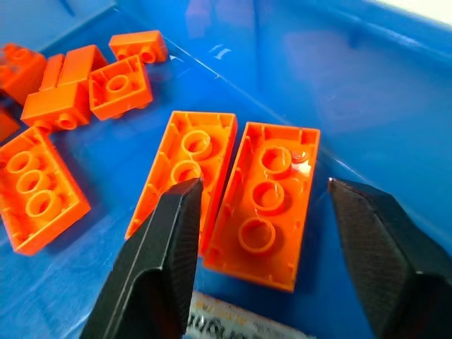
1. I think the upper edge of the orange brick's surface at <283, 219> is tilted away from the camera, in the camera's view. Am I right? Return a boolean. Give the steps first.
Normal (right, down, forward): (-0.23, -0.49, -0.84)
Result: True
